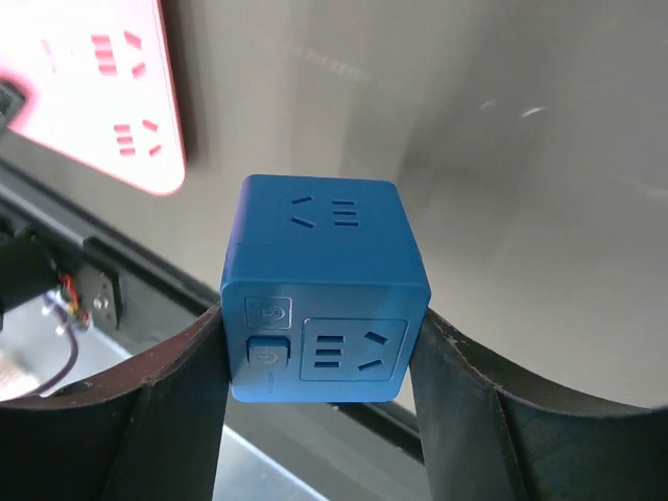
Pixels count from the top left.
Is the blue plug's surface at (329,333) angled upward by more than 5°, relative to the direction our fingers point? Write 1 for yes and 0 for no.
1
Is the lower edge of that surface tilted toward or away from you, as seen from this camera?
Away from me.
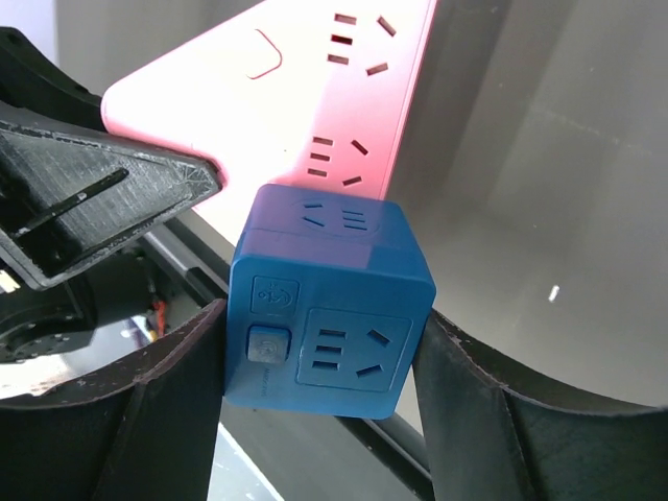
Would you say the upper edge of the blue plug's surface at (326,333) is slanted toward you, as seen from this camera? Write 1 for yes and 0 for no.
1
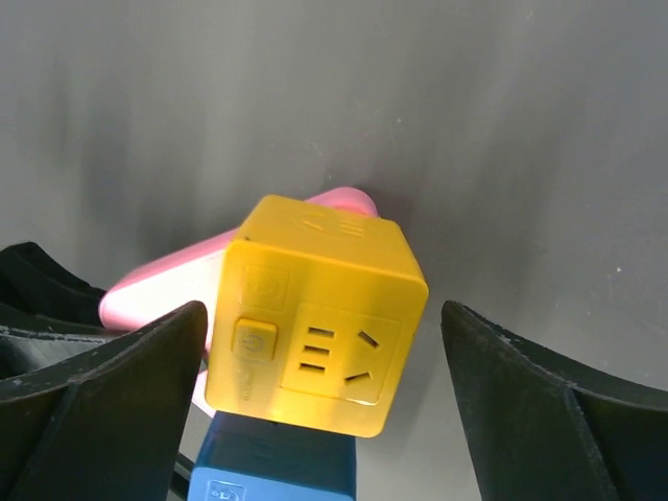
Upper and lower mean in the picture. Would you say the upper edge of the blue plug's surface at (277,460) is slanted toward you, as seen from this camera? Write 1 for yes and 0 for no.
0
